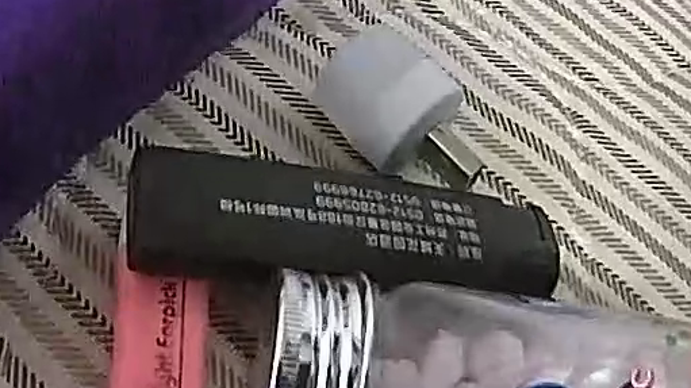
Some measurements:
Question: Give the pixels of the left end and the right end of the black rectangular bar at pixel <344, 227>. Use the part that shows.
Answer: <124, 206> and <562, 251>

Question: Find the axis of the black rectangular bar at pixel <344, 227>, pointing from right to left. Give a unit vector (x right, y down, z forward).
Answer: (-0.92, -0.10, -0.39)

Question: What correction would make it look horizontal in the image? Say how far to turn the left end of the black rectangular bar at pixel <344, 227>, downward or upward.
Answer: turn it down by 6°

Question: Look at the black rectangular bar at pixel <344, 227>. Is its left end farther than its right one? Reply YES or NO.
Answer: NO

